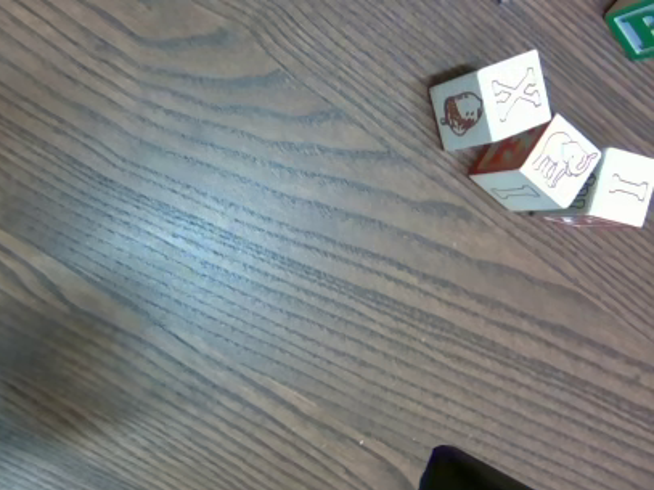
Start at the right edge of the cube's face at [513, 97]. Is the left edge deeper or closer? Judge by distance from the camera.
closer
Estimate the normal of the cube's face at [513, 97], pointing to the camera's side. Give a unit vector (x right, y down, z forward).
(0.46, 0.06, -0.88)
